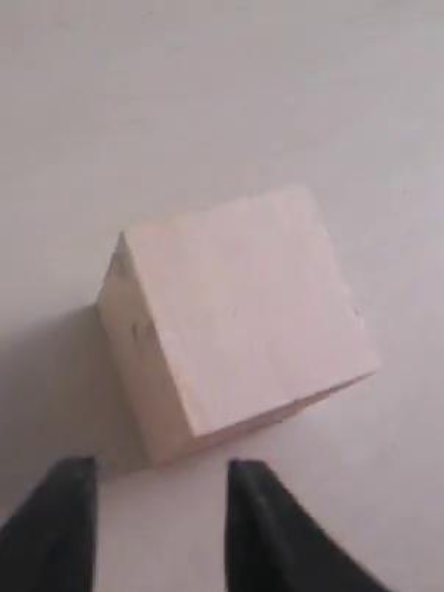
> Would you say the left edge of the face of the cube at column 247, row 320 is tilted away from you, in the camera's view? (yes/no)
No.
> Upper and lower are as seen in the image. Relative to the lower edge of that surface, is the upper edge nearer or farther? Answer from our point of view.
Farther.
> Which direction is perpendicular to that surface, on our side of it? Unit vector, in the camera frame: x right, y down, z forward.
(0.27, -0.32, -0.91)
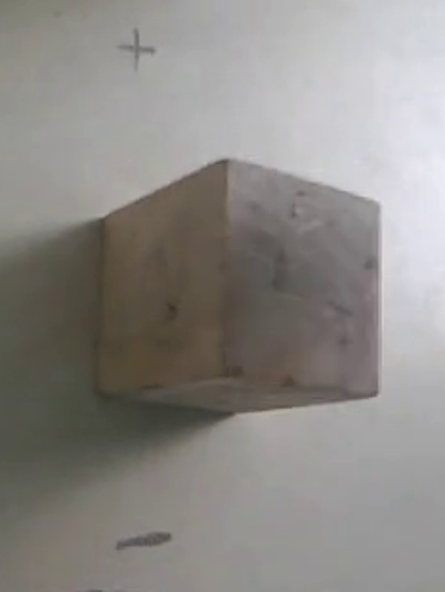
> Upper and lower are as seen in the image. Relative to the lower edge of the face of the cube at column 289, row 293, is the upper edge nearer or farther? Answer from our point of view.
Farther.
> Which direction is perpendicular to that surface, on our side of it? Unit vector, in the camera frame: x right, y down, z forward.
(0.60, -0.16, -0.78)
